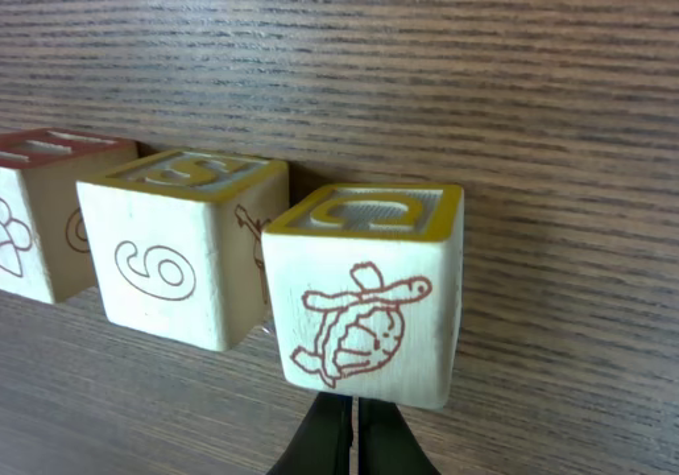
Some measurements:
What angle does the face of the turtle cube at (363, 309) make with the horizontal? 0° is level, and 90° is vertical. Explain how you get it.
Normal (right, down, forward): x=-0.27, y=0.37, z=-0.89
Up: x=-0.34, y=0.38, z=-0.86
Result: 4°
